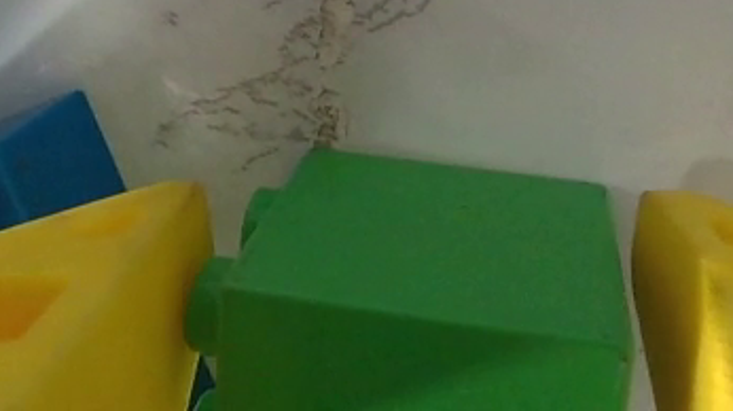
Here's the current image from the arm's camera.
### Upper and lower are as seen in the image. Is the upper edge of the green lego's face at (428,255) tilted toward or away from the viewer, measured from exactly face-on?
away

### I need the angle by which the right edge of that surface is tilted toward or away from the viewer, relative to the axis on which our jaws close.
4 degrees away

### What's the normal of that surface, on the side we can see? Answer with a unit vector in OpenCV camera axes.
x=0.05, y=-0.88, z=-0.48

